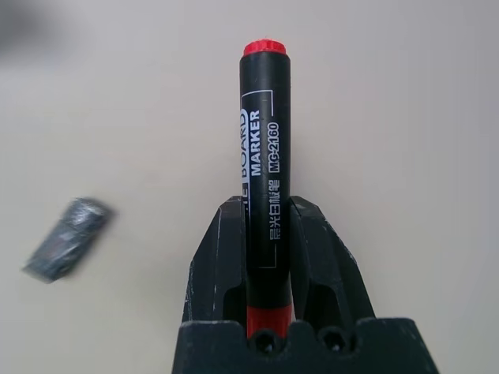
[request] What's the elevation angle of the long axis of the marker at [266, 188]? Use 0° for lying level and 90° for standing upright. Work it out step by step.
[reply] Ends: lower [268, 337]; upper [263, 39]
Axis, upper to lower (right, down, forward): x=0.01, y=1.00, z=-0.01
Up: x=0.28, y=-0.15, z=-0.95
Result: 8°.
